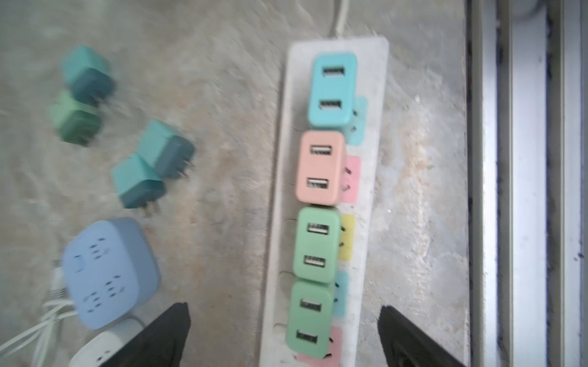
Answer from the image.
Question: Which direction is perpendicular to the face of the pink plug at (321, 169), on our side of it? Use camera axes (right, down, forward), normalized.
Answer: x=-0.23, y=-0.07, z=-0.97

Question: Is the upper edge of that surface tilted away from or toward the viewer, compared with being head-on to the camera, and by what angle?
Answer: 8 deg away

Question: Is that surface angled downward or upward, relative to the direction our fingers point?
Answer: up

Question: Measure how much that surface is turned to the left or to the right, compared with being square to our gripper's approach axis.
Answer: 19 deg left

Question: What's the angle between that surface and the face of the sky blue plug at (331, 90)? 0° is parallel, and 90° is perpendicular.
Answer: 3 deg

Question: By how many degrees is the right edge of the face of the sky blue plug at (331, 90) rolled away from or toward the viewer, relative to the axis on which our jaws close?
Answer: 14 deg toward

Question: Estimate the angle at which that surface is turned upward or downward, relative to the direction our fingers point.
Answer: 29 deg up

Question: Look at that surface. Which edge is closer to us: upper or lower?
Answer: lower

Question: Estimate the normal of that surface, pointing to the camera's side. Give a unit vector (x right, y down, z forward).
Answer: x=-0.18, y=-0.10, z=-0.98

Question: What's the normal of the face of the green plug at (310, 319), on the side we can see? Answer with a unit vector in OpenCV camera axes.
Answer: x=-0.17, y=-0.06, z=-0.98

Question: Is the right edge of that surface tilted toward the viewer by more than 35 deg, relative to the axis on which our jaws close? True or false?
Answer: false

